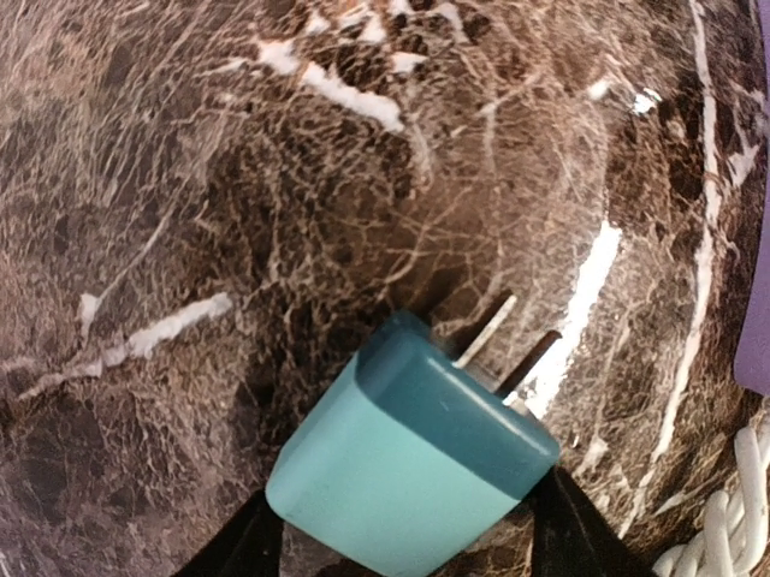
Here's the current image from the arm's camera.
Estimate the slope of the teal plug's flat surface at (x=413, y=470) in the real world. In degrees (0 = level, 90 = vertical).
3 degrees
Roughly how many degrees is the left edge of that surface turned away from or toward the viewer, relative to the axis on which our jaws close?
0 degrees
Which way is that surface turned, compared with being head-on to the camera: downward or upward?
Down
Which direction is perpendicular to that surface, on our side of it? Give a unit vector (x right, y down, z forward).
[0.01, 0.17, -0.99]
